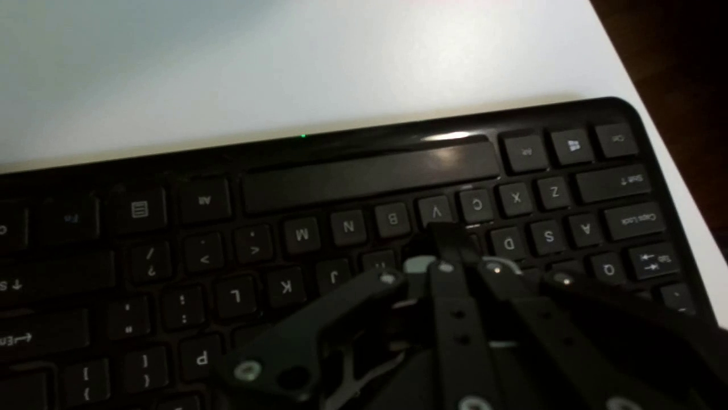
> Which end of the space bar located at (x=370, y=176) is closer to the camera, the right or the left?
The left end
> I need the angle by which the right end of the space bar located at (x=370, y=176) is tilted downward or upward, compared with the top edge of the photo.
Upward by 9°
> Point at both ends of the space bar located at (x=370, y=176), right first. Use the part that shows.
(x=497, y=155) and (x=243, y=196)
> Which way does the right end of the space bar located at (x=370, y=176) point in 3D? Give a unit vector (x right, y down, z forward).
x=0.97, y=-0.17, z=0.16
